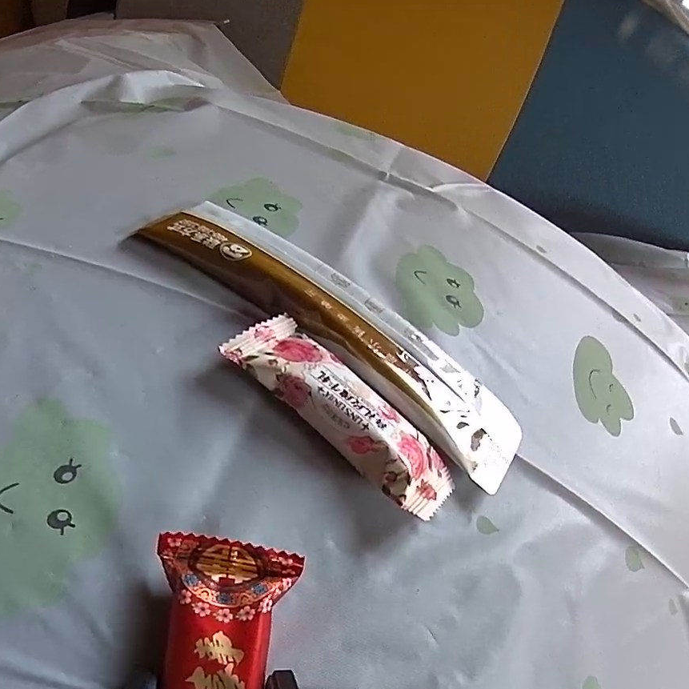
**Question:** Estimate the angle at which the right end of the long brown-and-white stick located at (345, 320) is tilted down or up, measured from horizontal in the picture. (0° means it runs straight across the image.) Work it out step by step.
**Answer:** Ends: right (517, 466); left (151, 206)
Result: 35 deg down

